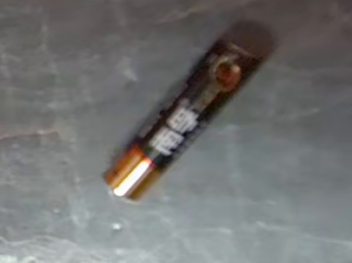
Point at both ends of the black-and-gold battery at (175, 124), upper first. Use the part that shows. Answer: (245, 48) and (113, 192)
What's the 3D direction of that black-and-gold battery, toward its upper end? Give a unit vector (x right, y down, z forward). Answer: x=0.59, y=-0.77, z=-0.23
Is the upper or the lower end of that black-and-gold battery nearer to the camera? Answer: upper
